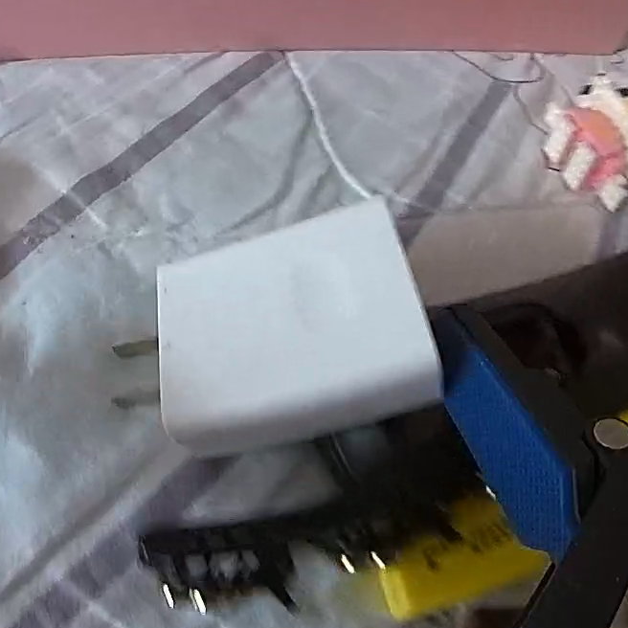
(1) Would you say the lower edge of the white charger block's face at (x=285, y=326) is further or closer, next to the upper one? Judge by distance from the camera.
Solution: Closer.
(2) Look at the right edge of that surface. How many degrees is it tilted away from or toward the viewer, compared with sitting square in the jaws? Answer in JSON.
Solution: {"direction": "toward", "degrees": 25}
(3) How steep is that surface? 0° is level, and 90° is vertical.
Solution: 27 degrees.
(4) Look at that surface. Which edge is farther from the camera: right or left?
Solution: Left.
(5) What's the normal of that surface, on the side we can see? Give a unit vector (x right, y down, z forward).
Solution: [-0.24, -0.39, -0.89]
